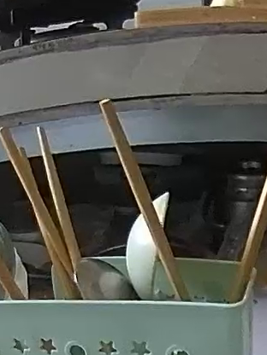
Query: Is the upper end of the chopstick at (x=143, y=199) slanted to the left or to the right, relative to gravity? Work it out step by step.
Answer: Ends: upper (x=104, y=99); lower (x=184, y=299)
Axis, lower to upper (right, down, forward): (-0.36, -0.88, -0.31)
Up: (-0.10, -0.98, -0.19)
Result: Left
